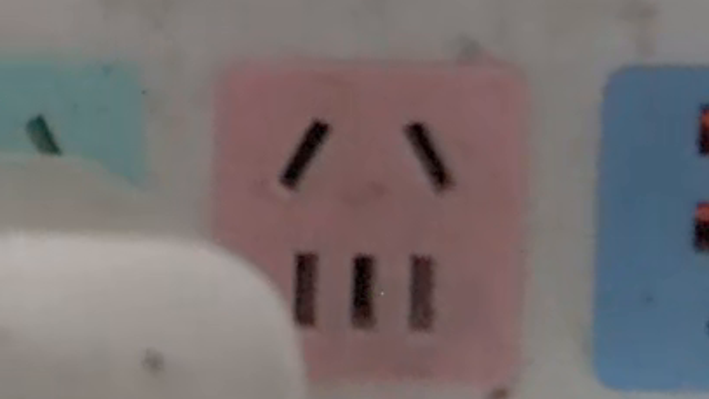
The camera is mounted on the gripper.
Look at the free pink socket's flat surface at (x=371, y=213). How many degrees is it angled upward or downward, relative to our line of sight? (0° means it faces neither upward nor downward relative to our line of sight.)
13° downward.
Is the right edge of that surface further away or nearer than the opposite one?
Further away.
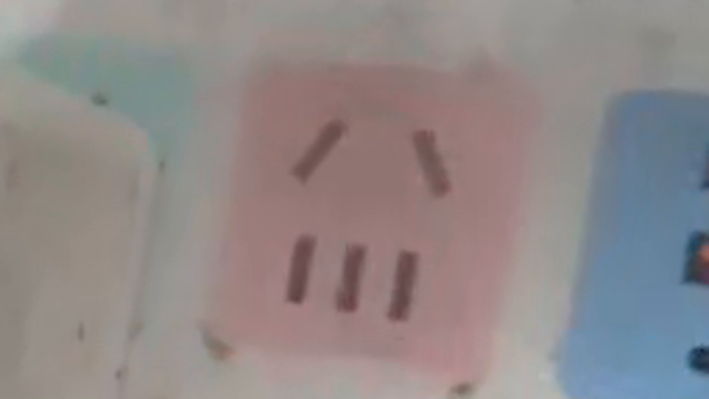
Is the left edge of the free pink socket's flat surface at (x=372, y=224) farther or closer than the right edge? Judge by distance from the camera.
Farther.
